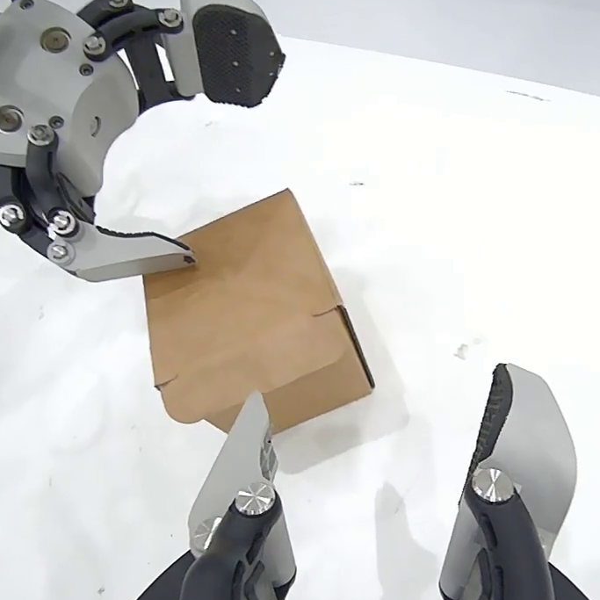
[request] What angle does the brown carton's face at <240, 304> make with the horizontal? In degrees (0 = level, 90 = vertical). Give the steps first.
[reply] Normal (right, down, forward): [-0.35, -0.53, -0.77]
Up: [-0.35, -0.56, -0.75]
Result: 2 degrees
